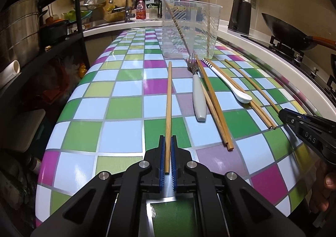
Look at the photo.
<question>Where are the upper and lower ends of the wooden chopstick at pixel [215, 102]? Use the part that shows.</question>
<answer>[195, 55] and [231, 150]</answer>
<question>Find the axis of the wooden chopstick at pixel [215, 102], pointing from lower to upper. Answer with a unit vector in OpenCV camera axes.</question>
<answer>(-0.01, -0.77, 0.64)</answer>
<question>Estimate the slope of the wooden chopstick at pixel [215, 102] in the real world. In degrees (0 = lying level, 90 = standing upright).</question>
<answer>3 deg</answer>
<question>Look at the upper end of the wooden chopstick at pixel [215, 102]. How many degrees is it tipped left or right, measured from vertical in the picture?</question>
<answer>left by 21 deg</answer>
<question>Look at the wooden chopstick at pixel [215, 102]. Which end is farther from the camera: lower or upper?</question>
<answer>upper</answer>
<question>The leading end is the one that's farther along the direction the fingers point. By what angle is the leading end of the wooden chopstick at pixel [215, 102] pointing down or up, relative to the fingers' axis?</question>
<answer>up by 30 deg</answer>
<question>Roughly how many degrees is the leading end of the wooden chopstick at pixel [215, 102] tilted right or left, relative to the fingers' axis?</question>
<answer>0 deg</answer>
